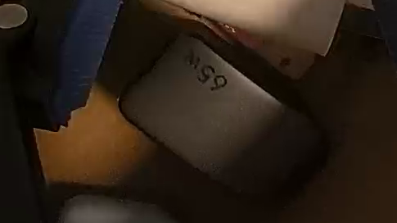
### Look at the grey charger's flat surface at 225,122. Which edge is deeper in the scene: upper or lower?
the lower edge

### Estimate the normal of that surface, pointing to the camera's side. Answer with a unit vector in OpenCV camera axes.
(0.00, 0.27, -0.96)

